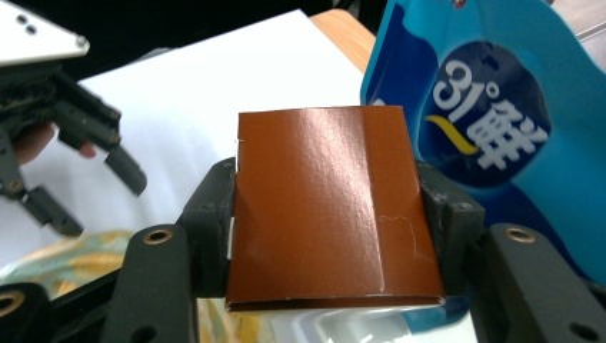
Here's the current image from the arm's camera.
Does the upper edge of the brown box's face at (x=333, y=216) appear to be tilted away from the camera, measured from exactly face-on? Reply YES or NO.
YES

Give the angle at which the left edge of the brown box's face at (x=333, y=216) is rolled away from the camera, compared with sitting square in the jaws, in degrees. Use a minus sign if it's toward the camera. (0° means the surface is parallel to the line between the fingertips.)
3

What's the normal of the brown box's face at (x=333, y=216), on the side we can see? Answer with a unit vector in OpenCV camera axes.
[-0.04, -0.46, -0.89]

